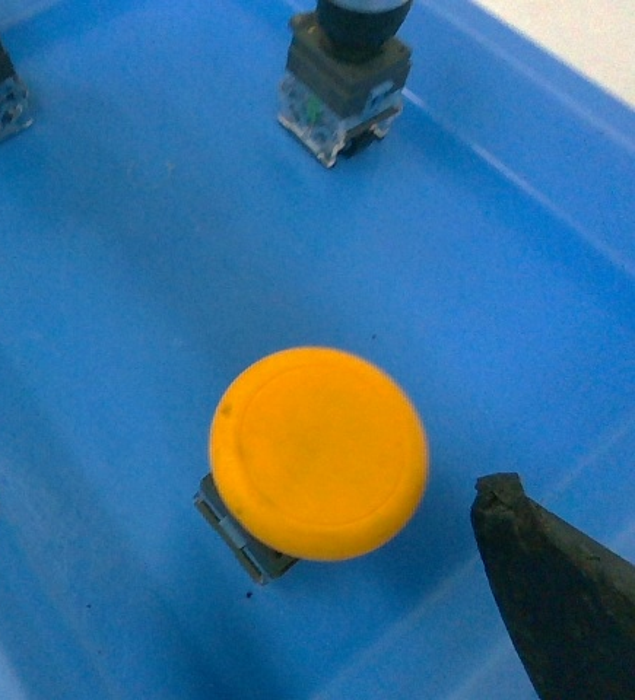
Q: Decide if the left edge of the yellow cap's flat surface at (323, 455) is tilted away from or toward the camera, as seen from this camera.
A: Toward the camera.
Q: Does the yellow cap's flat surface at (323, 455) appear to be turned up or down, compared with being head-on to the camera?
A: Up.
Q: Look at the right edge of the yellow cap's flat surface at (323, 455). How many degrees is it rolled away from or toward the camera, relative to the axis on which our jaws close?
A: Toward the camera by 2 degrees.
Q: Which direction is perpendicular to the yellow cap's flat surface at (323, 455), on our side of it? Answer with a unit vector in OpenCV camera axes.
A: (0.19, -0.43, -0.89)
